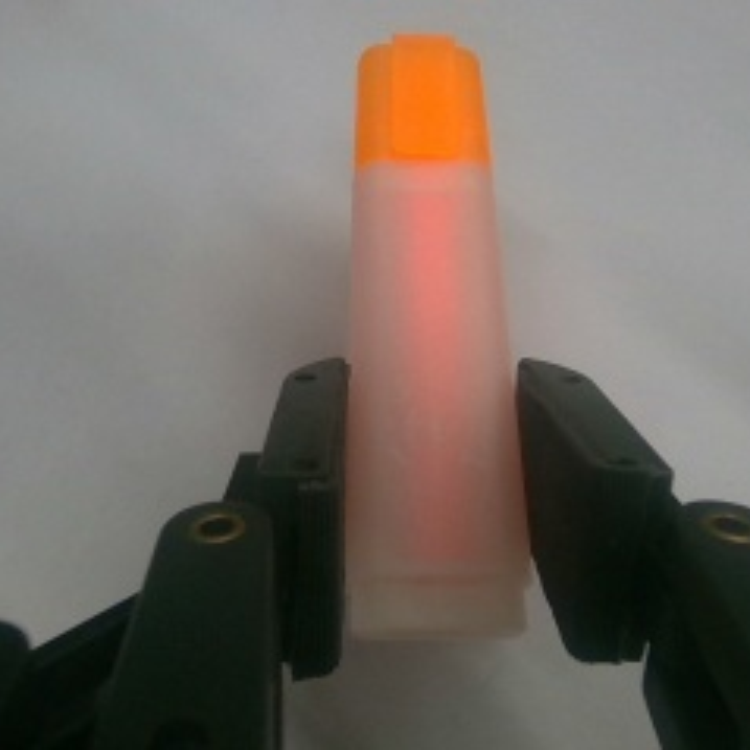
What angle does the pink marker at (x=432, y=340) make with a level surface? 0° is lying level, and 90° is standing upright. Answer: 13°.
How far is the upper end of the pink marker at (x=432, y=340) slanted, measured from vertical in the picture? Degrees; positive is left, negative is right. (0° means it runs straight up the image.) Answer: 1
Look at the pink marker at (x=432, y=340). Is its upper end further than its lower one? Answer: Yes.
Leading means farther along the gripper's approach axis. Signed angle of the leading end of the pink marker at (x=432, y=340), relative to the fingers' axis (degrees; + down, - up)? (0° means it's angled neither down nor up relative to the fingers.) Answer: -50
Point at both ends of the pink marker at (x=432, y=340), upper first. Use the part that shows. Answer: (x=427, y=33) and (x=435, y=636)
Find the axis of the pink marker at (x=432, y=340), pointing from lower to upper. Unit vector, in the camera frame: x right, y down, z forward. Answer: (0.02, -0.93, 0.37)
